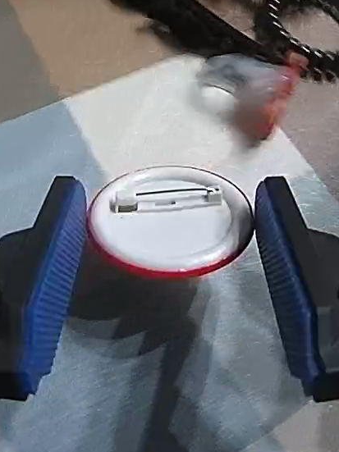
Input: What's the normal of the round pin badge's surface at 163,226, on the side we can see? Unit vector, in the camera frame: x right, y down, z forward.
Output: (-0.04, -0.48, -0.88)
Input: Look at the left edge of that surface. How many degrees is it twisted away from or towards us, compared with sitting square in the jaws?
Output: 3 degrees away
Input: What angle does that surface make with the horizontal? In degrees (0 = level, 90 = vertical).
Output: 13 degrees
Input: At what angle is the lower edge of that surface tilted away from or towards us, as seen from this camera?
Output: 29 degrees towards
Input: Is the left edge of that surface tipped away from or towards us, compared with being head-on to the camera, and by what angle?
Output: 3 degrees away
